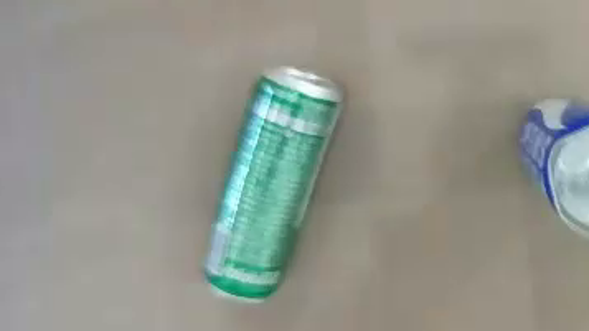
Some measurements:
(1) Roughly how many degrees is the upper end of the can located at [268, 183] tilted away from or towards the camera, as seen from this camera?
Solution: Towards by 17 deg.
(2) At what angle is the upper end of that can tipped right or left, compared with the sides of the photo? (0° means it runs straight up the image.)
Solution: Right by 17 deg.
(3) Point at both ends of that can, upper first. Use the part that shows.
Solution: [306, 70] and [236, 298]
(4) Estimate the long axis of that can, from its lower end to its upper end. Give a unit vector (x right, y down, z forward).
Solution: [0.31, -0.92, -0.23]
